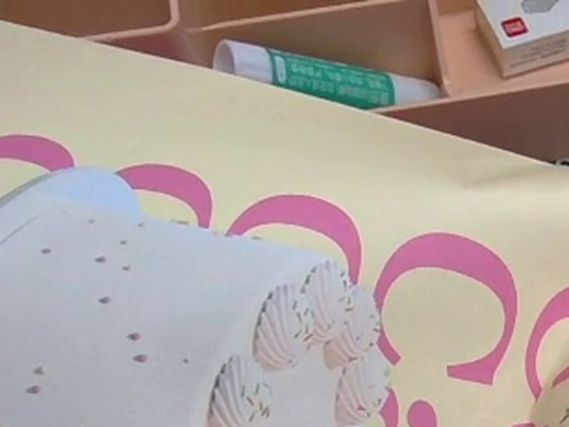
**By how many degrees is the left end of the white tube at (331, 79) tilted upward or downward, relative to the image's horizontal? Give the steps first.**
Ends: left (214, 58); right (439, 100)
Result: 11° upward

